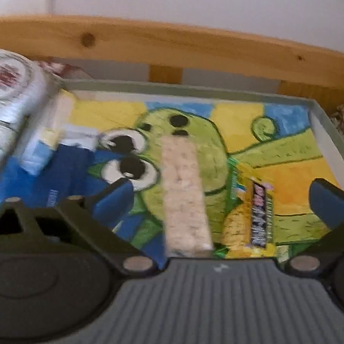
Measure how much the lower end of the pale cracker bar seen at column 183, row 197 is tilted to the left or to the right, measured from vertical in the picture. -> to the right by 7°
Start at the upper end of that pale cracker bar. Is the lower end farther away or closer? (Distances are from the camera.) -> closer
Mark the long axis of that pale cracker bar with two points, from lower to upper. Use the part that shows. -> column 191, row 258 and column 176, row 135
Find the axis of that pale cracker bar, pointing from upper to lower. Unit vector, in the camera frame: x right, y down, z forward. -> (0.06, 0.76, -0.64)
